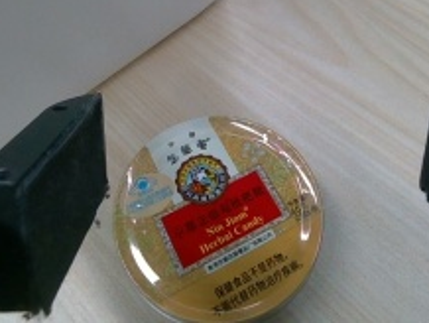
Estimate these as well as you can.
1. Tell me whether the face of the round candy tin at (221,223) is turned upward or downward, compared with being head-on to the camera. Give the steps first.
Normal (right, down, forward): (-0.02, -0.40, -0.92)
Result: Up
